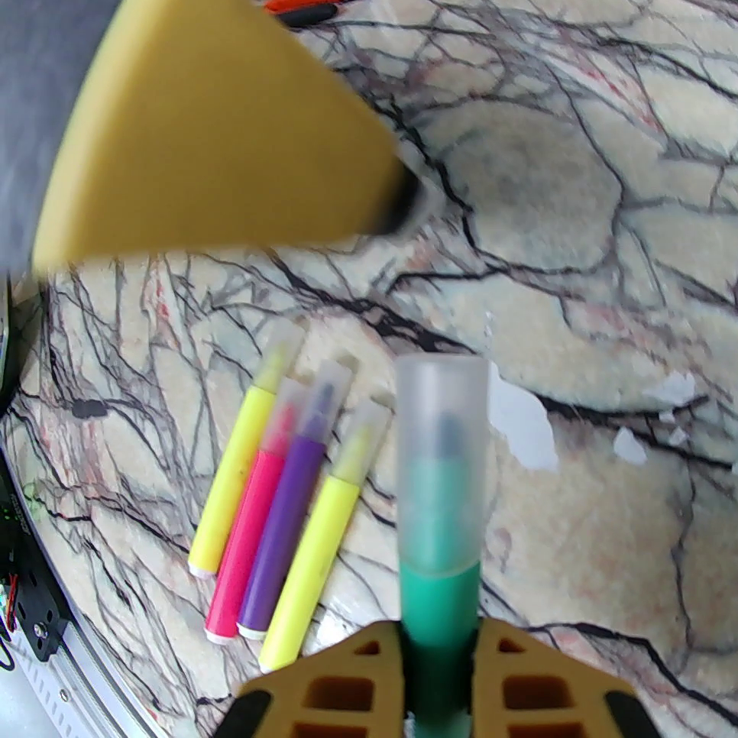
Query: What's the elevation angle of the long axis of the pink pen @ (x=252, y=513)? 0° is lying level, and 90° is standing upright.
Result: 0 deg.
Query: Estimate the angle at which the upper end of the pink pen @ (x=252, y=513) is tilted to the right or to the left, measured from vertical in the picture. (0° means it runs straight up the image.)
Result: 18 deg to the right.
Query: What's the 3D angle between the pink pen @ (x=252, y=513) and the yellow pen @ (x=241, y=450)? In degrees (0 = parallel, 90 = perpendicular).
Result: 2 deg.
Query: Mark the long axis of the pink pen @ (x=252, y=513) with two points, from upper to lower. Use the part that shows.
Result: (x=298, y=381) and (x=215, y=642)
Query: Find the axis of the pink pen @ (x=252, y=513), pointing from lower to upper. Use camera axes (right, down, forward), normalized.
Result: [0.33, -0.92, 0.20]
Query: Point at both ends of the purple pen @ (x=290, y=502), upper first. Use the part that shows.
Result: (x=338, y=363) and (x=249, y=638)
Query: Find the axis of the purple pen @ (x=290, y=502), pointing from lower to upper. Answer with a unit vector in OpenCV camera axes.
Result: [0.33, -0.92, 0.23]
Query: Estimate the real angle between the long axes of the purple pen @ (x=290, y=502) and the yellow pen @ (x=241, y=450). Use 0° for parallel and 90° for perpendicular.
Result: 2 deg.
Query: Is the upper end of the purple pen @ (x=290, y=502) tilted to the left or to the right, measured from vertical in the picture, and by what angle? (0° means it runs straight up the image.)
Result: 18 deg to the right.
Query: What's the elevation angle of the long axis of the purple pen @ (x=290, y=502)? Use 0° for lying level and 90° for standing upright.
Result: 2 deg.
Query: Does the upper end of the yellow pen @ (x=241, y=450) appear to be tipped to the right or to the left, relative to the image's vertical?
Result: To the right.
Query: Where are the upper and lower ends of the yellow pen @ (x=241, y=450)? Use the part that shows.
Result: (x=293, y=322) and (x=198, y=577)
